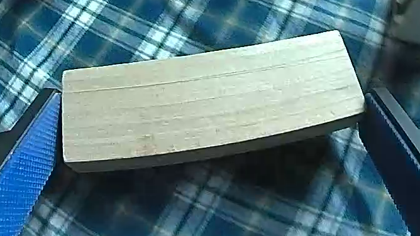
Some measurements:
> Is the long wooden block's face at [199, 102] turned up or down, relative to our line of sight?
up
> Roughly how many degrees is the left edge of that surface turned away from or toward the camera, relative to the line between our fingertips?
away by 1°
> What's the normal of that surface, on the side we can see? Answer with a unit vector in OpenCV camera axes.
(-0.04, -0.32, -0.95)
